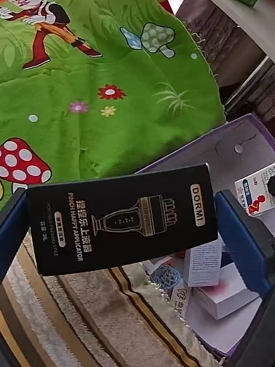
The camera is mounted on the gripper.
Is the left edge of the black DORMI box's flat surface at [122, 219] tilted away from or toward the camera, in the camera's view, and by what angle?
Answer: Toward by 11°.
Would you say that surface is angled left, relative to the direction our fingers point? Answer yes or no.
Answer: No.
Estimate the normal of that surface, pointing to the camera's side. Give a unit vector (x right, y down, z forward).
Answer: [0.24, -0.09, -0.97]
